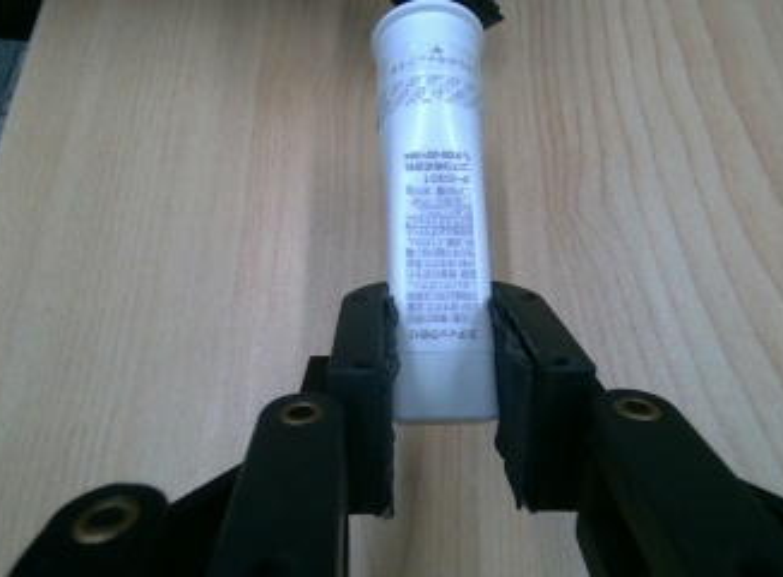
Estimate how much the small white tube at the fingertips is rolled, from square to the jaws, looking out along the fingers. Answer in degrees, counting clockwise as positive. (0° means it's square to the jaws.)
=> -3
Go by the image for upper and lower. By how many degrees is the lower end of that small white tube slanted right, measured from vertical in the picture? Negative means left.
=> 3
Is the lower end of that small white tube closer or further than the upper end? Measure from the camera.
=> closer
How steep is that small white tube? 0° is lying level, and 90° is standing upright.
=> 15 deg
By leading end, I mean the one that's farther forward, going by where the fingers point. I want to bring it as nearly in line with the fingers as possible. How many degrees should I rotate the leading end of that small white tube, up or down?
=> turn it down by 66 deg
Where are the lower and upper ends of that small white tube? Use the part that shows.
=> column 446, row 420 and column 427, row 0
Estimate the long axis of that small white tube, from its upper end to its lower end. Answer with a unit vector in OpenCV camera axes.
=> x=0.04, y=0.99, z=-0.11
